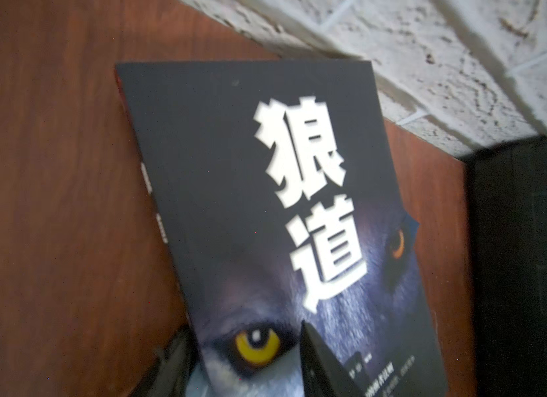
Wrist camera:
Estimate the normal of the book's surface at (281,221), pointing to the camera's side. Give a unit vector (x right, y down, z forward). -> x=0.56, y=-0.12, z=-0.82
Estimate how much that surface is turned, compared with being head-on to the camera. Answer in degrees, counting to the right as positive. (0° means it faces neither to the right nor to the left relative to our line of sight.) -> 36
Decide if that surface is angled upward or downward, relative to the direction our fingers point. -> Up
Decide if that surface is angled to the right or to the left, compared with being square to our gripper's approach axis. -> Right
